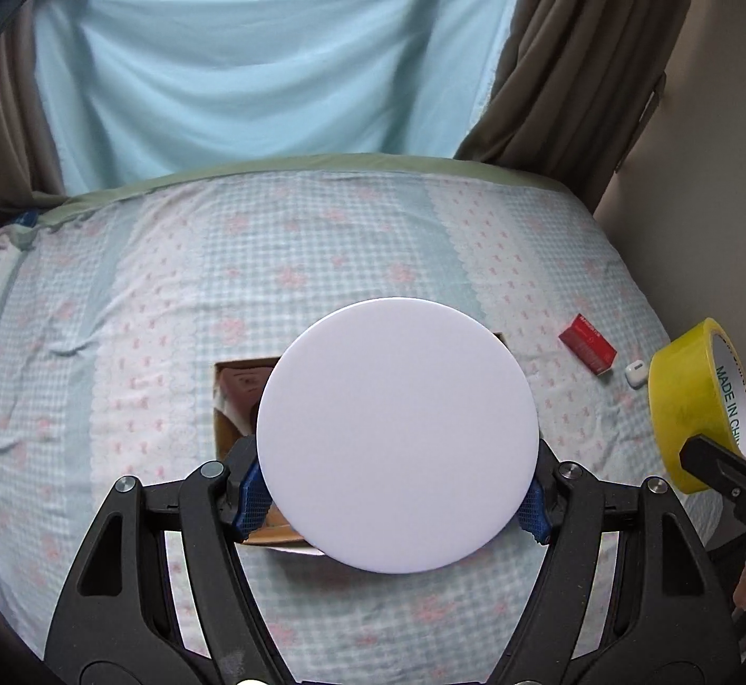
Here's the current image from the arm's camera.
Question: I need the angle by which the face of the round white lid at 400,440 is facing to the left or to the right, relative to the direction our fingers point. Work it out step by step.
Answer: Normal (right, down, forward): (0.00, -0.22, -0.98)
Fingers: (0.05, -0.32, 0.94)
Result: to the right by 3 degrees

